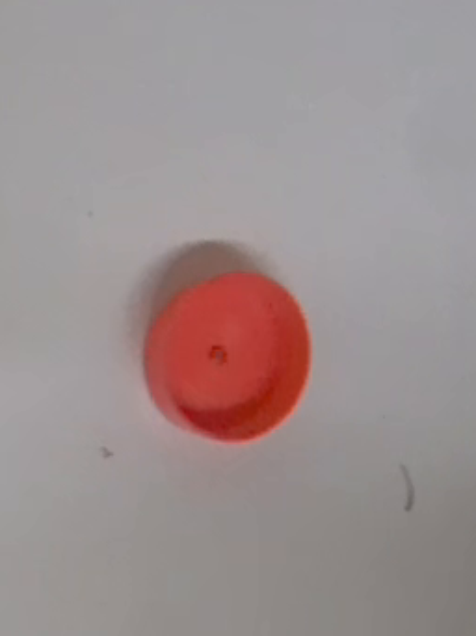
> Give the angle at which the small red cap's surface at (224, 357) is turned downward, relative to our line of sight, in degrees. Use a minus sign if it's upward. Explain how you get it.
Normal (right, down, forward): [0.41, 0.00, -0.91]
Result: 1
